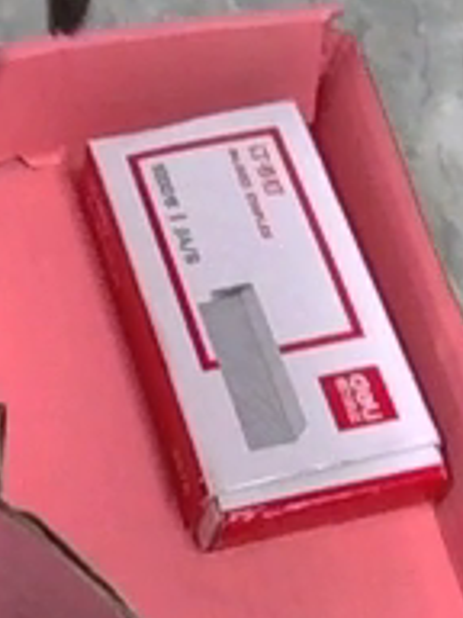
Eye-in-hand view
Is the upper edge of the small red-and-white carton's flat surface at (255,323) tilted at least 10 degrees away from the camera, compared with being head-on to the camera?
yes
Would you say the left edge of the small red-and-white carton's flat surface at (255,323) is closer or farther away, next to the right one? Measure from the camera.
closer
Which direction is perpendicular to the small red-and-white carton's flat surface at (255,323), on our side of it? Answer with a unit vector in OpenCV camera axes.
(0.12, -0.52, -0.84)
